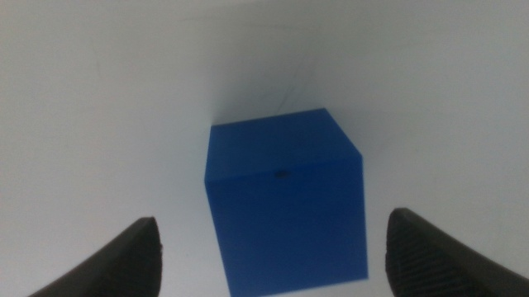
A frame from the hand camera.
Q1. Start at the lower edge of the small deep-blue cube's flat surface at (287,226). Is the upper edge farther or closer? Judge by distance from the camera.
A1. Closer.

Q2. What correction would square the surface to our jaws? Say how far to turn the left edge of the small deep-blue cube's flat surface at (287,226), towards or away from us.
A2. Turn it away from us by 4 deg.

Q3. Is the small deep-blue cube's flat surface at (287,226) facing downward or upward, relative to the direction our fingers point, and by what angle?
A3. Downward by 3 deg.

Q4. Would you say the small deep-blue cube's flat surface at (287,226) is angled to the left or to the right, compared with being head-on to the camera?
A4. To the right.

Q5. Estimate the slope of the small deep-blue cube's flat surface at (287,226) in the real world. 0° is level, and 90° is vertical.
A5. 2 deg.

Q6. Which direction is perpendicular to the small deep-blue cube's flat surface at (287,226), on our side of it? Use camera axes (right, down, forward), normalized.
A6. (0.08, 0.40, -0.91)

